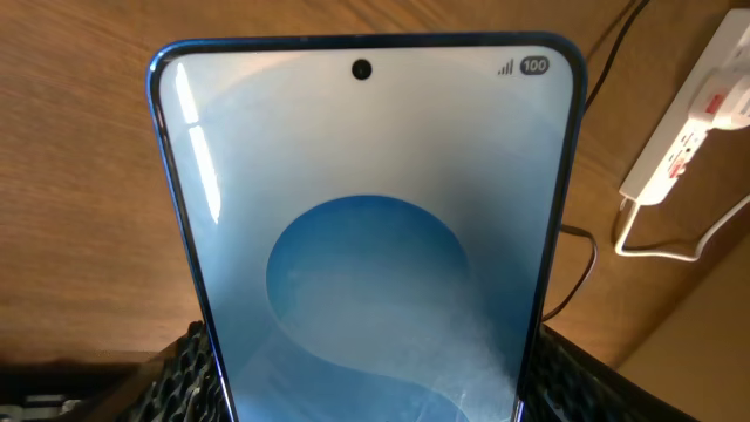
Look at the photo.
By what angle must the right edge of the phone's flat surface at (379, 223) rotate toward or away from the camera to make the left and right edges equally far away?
Turn it away from the camera by 1°
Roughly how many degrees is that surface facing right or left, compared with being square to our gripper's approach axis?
Left by 1°
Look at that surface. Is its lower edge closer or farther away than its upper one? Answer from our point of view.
Farther away
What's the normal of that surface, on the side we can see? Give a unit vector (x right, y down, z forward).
(-0.02, 0.37, -0.93)
